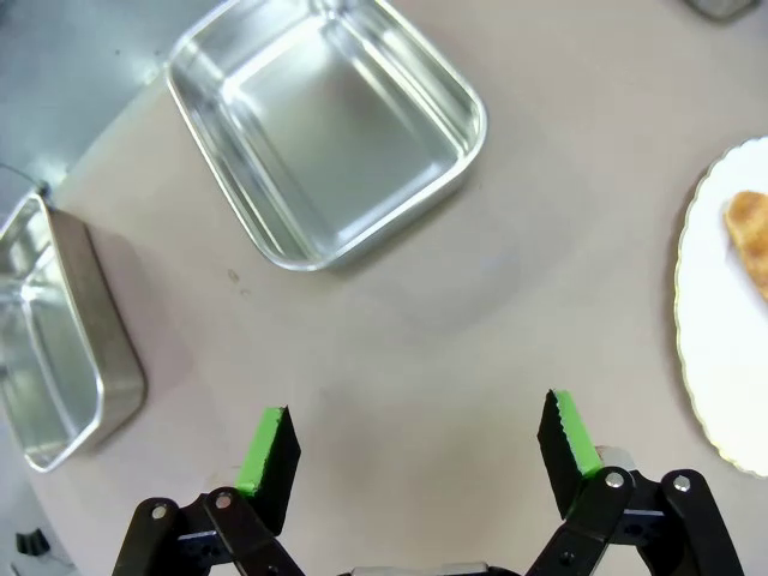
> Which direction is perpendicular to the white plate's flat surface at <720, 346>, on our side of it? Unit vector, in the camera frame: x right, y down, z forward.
[-0.07, -0.12, -0.99]
